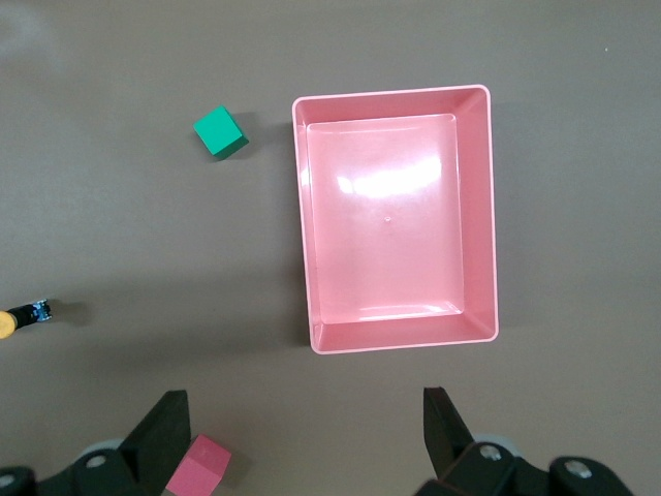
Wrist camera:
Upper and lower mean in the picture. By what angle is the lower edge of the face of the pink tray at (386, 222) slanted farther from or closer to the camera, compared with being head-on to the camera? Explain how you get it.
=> Normal (right, down, forward): (-0.01, 0.11, -0.99)
Result: Farther from the camera by 3°
